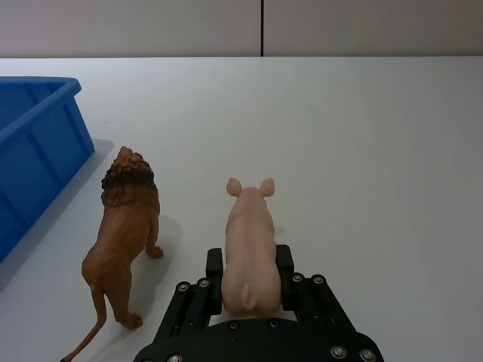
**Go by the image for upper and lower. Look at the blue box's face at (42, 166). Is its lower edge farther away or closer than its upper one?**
farther away

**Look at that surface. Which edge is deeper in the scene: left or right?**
right

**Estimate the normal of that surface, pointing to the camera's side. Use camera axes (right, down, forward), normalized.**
[0.99, 0.11, -0.06]

